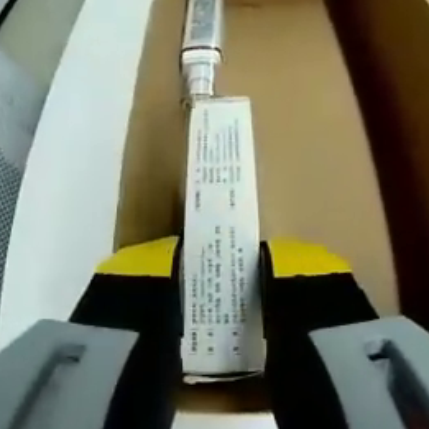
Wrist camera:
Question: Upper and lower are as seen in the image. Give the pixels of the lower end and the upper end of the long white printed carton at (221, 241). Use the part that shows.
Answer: (219, 382) and (223, 97)

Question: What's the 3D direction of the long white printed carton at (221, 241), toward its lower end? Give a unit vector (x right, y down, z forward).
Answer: x=-0.03, y=0.90, z=-0.43

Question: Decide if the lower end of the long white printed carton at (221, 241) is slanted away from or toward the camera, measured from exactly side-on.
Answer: toward

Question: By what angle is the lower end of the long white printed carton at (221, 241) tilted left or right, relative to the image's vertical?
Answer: left by 1°

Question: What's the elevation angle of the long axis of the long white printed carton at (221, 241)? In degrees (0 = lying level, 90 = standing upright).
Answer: 8°

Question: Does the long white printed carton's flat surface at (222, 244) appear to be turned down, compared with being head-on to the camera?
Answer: nope

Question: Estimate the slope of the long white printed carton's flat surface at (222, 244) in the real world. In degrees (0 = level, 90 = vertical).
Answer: 9°

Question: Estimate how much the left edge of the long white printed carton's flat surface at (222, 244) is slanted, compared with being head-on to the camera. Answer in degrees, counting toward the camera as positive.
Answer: -2

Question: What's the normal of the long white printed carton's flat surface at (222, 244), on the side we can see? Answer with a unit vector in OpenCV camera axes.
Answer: x=-0.05, y=-0.43, z=-0.90

